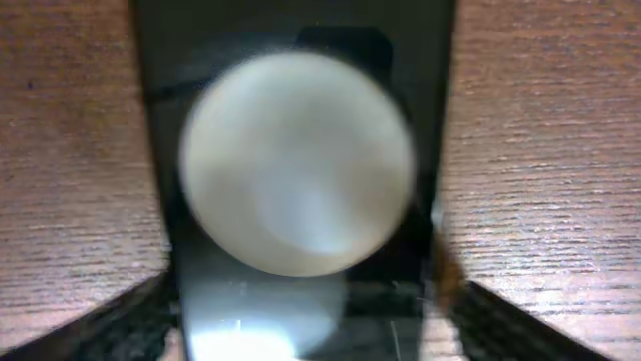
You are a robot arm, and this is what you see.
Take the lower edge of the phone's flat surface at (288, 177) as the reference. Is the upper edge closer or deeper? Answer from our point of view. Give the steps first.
Normal (right, down, forward): [-0.01, 0.27, -0.96]
Result: closer
